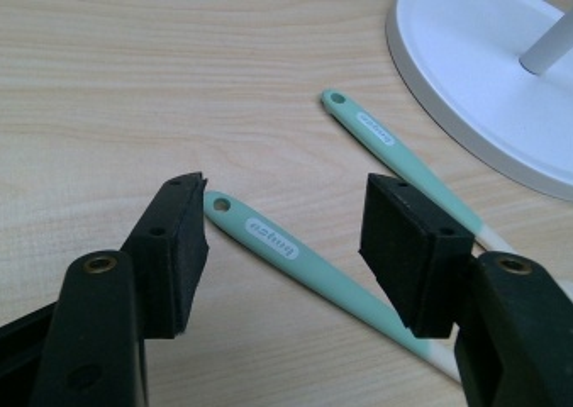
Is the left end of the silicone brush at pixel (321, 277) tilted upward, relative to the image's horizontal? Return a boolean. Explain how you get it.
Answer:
Ends: left (204, 196); right (462, 374)
Result: true
